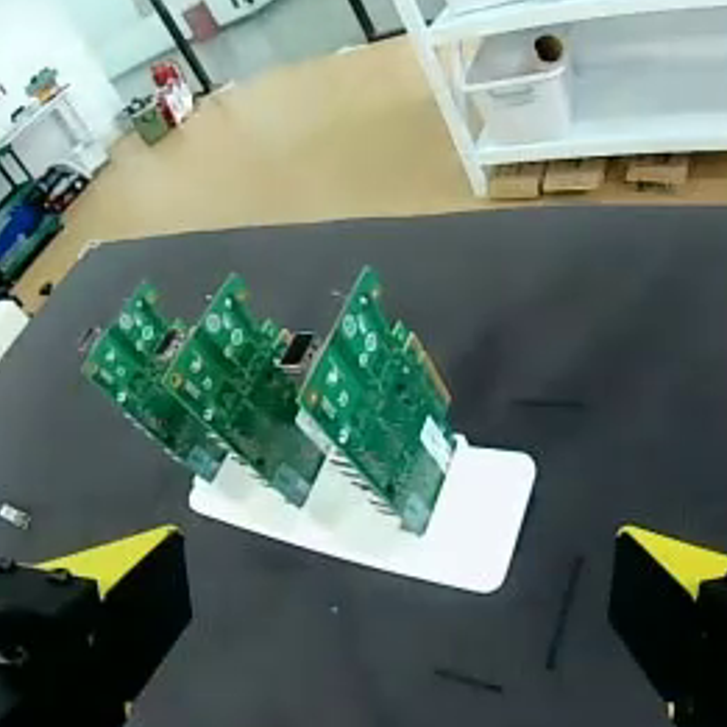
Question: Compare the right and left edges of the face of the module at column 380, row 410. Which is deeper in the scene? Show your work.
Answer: Normal (right, down, forward): (0.82, 0.06, -0.56)
Result: the right edge

